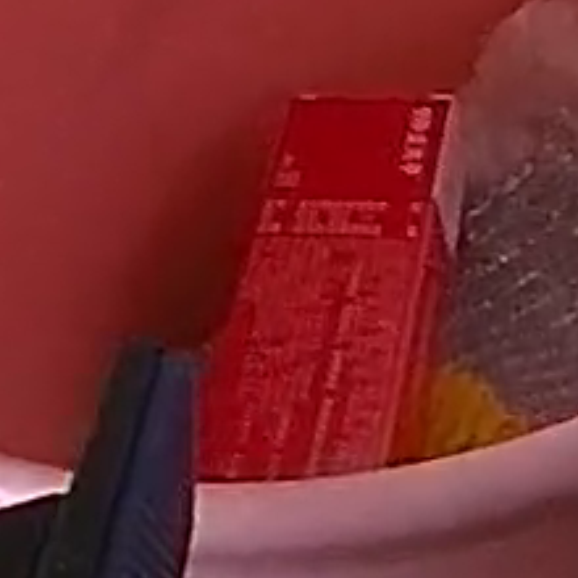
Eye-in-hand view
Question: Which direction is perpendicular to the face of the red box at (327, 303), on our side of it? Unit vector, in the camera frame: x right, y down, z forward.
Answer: x=-0.15, y=-0.61, z=-0.78

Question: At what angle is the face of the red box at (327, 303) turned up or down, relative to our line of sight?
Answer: up by 37°

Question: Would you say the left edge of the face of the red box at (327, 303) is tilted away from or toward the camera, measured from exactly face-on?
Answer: away from the camera

